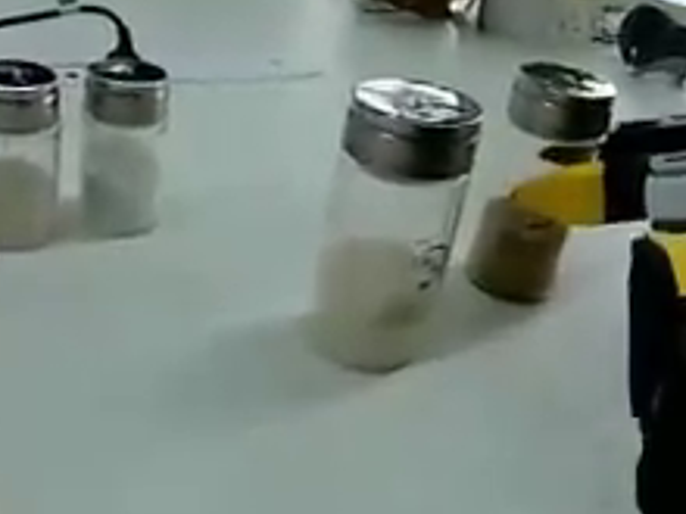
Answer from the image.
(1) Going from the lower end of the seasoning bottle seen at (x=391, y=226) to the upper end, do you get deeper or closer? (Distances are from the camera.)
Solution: Closer
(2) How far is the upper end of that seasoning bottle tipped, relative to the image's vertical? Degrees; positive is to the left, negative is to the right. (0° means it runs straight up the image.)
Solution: -13
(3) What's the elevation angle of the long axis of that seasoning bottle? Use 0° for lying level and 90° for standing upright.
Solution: 89°
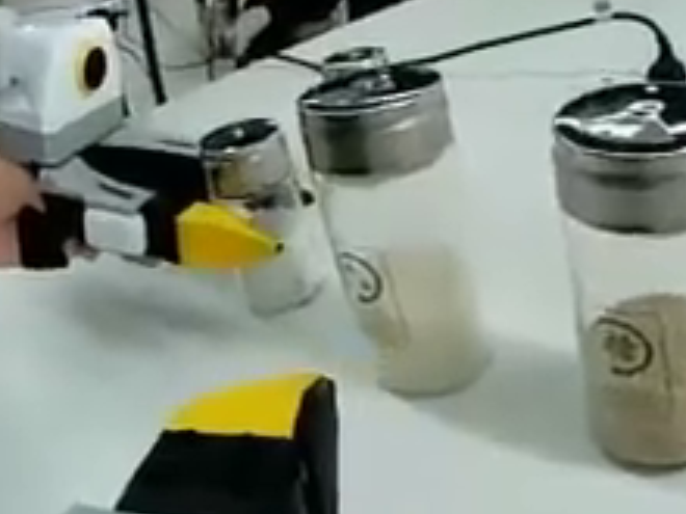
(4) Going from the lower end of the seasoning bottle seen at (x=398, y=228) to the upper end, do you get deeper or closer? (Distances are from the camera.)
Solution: Closer
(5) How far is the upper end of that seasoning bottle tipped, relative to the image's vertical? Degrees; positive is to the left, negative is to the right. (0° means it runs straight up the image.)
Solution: 12
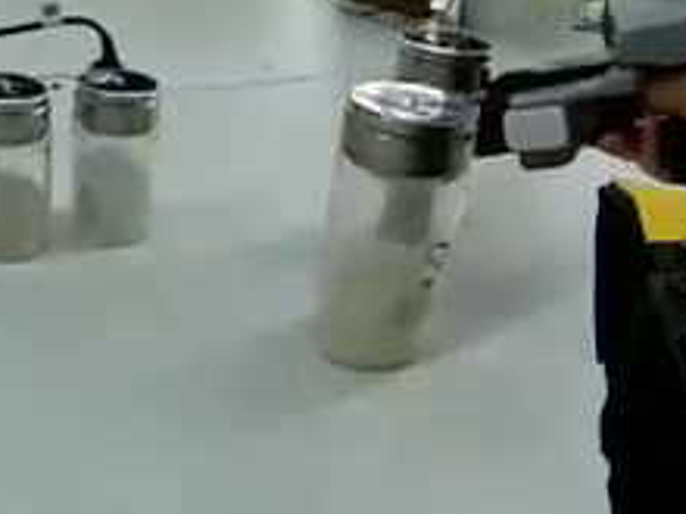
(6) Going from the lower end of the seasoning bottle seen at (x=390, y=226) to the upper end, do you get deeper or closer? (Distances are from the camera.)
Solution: Closer
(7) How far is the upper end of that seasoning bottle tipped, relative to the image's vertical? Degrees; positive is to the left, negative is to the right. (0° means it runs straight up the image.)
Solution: -10
